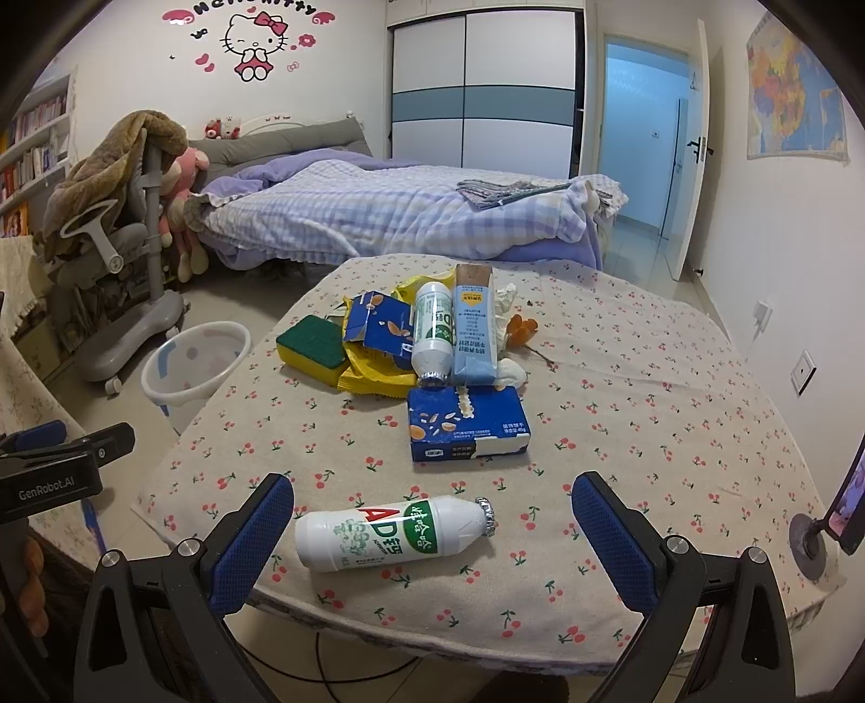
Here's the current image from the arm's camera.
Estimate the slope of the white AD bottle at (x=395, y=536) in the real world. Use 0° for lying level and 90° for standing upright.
1°

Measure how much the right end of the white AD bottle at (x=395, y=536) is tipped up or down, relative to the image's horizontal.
9° up

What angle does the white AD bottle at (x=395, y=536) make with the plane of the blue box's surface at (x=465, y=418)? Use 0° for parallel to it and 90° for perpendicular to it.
2°

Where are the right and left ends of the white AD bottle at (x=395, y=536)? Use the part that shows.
(x=493, y=515) and (x=295, y=547)

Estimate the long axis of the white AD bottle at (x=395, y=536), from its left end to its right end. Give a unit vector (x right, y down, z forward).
[0.97, -0.11, 0.20]

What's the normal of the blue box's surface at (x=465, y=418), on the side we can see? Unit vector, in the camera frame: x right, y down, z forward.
[0.00, -0.81, -0.58]

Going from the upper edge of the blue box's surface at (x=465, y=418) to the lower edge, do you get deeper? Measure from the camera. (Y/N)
N

